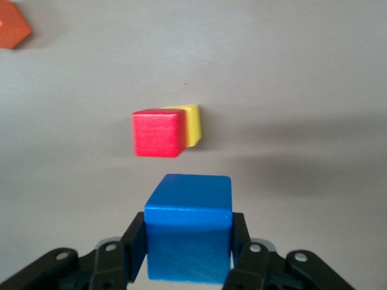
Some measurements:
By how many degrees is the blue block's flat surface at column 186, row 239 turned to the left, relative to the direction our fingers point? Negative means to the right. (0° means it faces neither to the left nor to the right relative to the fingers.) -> 5
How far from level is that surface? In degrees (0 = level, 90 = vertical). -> 5 degrees.
